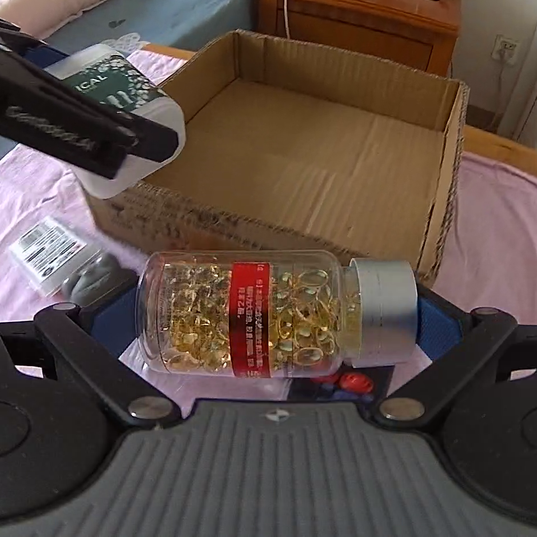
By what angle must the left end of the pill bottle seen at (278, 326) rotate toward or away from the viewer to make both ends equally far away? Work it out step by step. Ends: left (137, 324); right (418, 317)
Axis, right to left (right, down, forward): (-1.00, 0.01, -0.03)
Result: turn it 3° away from the viewer
